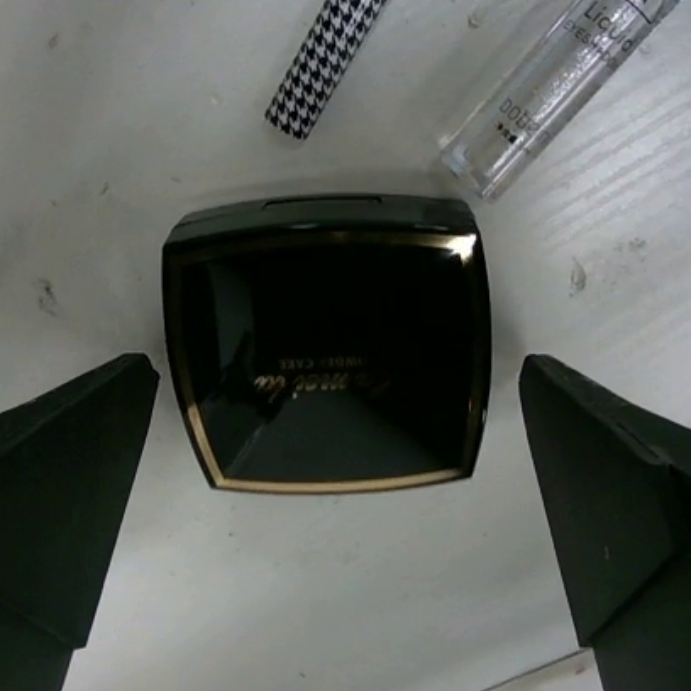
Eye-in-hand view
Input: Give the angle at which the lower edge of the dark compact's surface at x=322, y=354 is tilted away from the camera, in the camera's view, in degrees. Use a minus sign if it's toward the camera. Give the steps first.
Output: Normal (right, down, forward): [-0.02, 0.49, -0.87]
Result: 30
